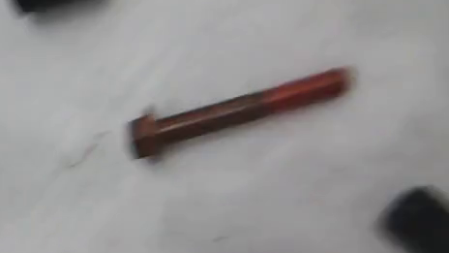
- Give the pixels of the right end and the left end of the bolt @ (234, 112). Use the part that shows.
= (351, 78) and (130, 142)
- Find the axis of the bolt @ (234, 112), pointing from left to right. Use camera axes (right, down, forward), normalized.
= x=0.97, y=-0.26, z=0.02
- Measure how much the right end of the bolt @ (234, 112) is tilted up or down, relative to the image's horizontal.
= Up by 16°
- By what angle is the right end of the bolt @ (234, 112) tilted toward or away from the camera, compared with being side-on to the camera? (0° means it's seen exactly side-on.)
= Away by 3°
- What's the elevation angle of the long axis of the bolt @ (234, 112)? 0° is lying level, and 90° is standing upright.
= 0°
